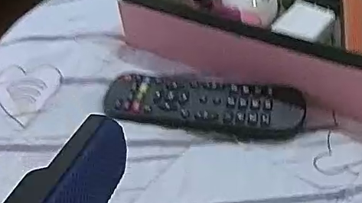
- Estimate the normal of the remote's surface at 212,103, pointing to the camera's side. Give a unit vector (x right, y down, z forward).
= (-0.17, -0.63, -0.76)
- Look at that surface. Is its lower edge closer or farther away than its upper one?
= Closer
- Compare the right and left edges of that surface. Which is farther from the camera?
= Left
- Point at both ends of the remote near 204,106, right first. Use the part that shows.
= 305,118 and 105,90
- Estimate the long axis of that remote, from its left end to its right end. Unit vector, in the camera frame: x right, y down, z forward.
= (0.94, 0.13, -0.32)
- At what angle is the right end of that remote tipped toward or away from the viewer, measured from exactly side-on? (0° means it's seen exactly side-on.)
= 16 degrees toward
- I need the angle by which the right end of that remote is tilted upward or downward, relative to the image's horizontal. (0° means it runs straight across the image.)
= 8 degrees down
